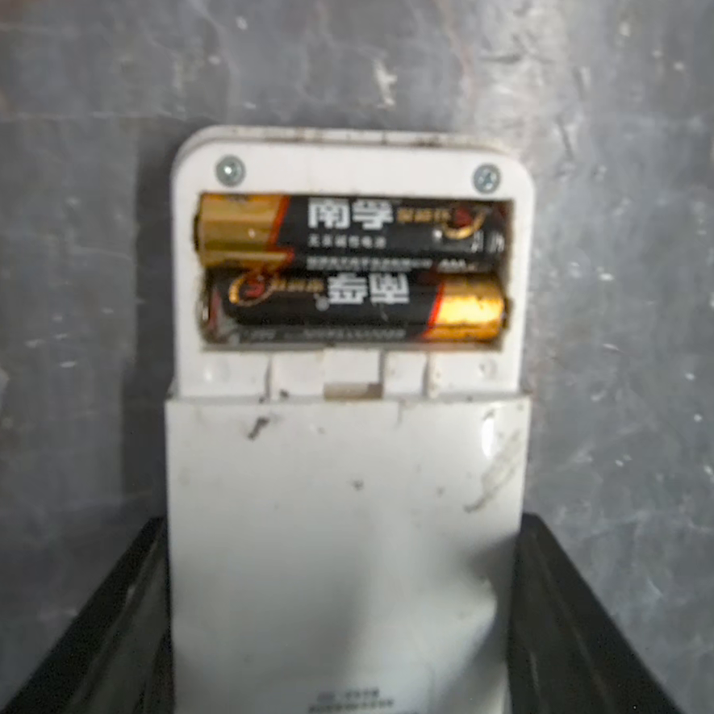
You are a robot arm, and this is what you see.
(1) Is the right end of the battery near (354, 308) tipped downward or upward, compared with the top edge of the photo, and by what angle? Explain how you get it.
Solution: Ends: right (506, 308); left (205, 309)
Result: 0 degrees.
